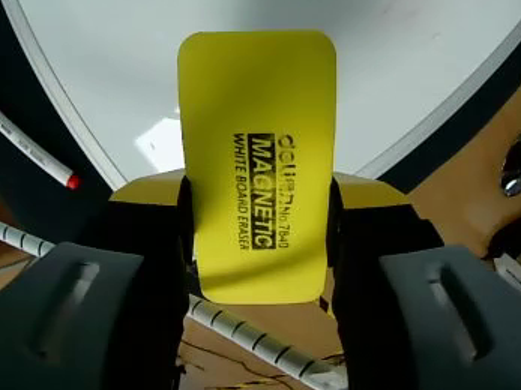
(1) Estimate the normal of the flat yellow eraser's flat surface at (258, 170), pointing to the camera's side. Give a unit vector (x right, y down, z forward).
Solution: (0.01, 0.44, -0.90)
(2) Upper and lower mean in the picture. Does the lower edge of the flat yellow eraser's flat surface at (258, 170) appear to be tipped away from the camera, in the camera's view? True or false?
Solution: true
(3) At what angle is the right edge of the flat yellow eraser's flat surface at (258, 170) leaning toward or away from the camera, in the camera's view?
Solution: 0 deg
